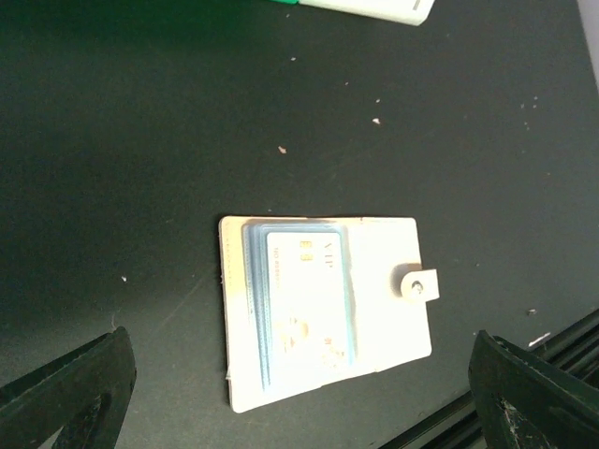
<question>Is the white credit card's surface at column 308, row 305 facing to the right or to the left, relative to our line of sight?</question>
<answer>To the right</answer>
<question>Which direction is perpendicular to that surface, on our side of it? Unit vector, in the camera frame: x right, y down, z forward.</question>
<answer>(0.55, -0.14, -0.82)</answer>
